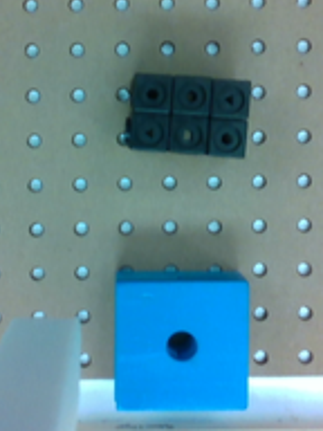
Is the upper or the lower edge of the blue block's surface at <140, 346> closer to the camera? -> Upper
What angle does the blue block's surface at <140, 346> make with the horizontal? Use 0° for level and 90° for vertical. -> 1°
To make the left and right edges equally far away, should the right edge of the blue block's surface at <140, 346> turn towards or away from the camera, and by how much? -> Turn it 3° towards the camera
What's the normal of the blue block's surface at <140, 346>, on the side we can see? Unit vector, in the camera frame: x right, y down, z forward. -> [0.08, 0.14, -0.99]
